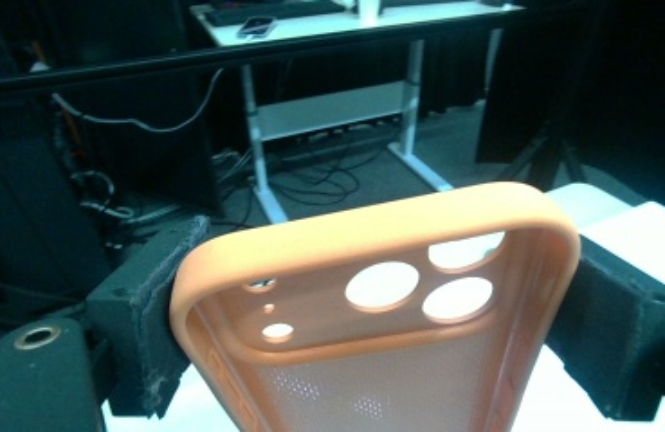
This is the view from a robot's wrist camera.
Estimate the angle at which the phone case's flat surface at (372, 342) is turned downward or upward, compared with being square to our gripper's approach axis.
down by 18°

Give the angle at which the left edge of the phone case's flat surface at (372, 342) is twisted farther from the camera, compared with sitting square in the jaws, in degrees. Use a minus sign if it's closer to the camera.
-3

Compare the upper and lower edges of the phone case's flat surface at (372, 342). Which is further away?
lower

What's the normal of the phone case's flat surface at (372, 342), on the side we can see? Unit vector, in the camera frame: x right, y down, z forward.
(0.07, 0.59, -0.81)

